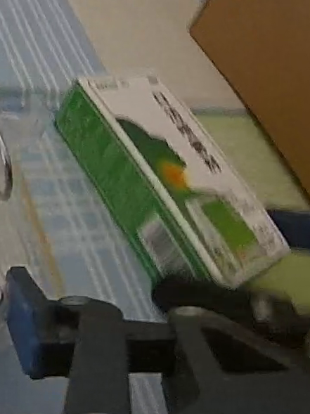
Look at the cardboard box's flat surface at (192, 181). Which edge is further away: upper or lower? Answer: upper
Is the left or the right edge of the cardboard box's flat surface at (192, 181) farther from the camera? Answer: right
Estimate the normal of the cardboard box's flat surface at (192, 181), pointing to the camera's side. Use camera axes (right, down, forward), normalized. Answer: x=0.48, y=-0.55, z=-0.69
